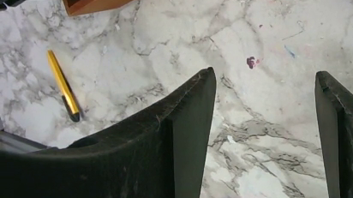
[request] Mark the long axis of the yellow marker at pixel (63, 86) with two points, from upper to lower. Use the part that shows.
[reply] (48, 50) and (78, 121)
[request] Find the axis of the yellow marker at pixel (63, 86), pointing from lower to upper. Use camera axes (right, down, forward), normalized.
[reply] (-0.45, -0.88, 0.18)
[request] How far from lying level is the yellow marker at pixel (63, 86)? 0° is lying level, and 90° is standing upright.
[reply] 4°
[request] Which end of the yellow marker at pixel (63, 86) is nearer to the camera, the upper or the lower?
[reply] lower
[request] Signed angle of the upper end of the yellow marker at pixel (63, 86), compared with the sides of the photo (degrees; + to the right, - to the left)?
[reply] -23
